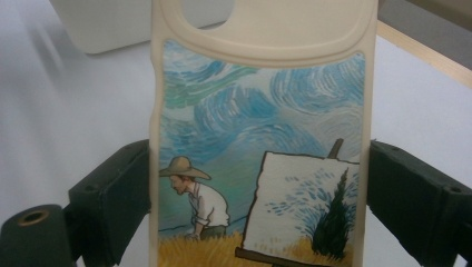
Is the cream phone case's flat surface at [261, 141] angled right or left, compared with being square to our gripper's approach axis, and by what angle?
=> 2° right
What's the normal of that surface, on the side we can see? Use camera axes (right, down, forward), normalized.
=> x=0.03, y=0.00, z=-1.00
